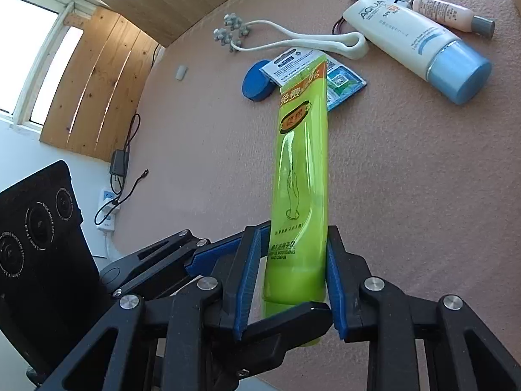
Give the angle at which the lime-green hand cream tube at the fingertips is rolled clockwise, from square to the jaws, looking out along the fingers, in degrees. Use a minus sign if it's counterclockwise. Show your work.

Ends: upper (304, 52); lower (292, 319)
Axis, lower to upper (right, down, forward): x=0.10, y=-0.94, z=0.31
Fingers: x=0.10, y=-0.36, z=0.93
Result: 4

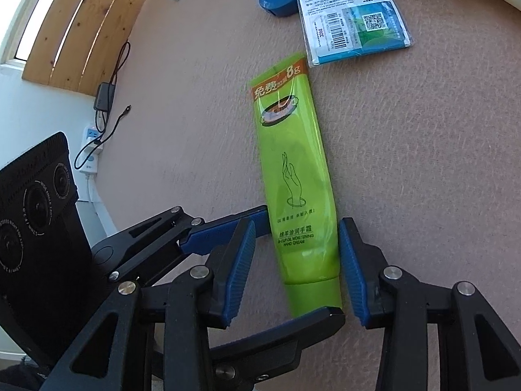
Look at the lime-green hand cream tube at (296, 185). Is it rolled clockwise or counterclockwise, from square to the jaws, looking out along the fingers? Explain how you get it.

Ends: upper (272, 57); lower (321, 312)
Axis, lower to upper (right, down, forward): x=-0.14, y=-0.96, z=0.23
Fingers: x=0.13, y=-0.39, z=0.91
Result: Counterclockwise.

